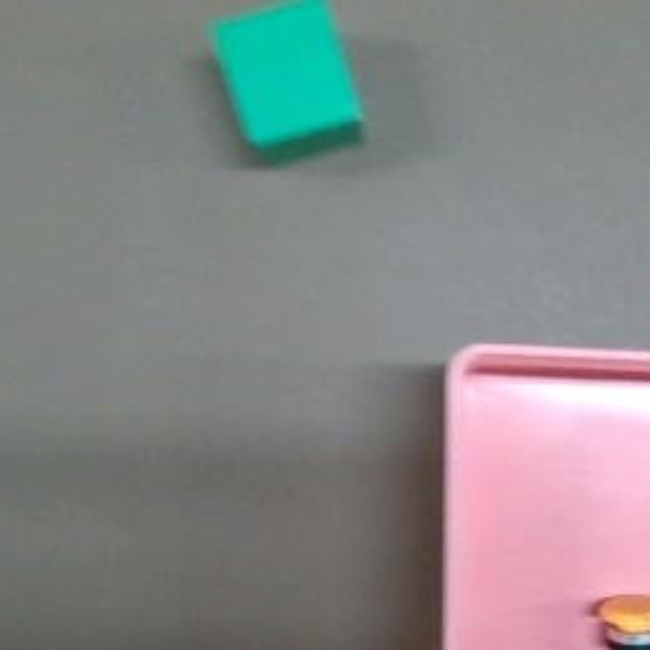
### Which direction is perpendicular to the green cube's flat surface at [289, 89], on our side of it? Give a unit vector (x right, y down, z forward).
(-0.10, 0.00, -0.99)

